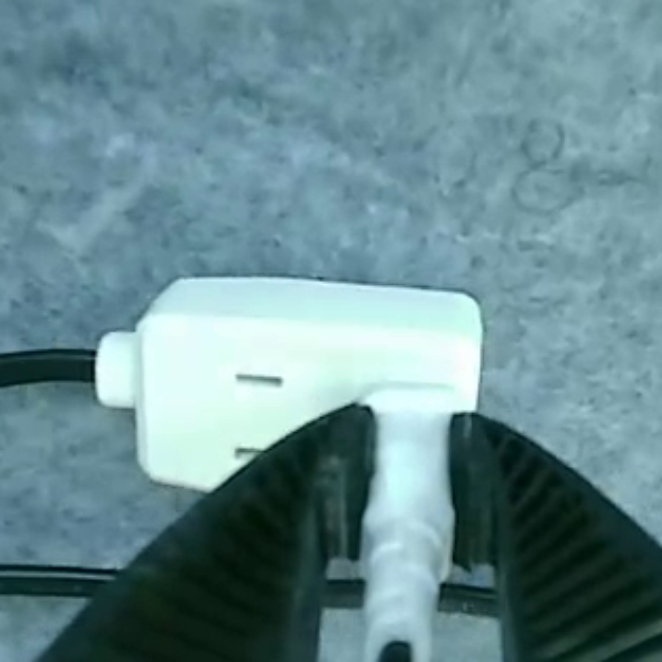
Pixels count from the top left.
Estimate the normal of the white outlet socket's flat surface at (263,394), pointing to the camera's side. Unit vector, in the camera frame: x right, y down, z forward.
[-0.13, 0.39, -0.91]
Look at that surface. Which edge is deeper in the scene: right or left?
the left edge
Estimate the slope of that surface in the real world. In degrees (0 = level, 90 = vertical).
3°
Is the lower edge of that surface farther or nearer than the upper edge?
farther
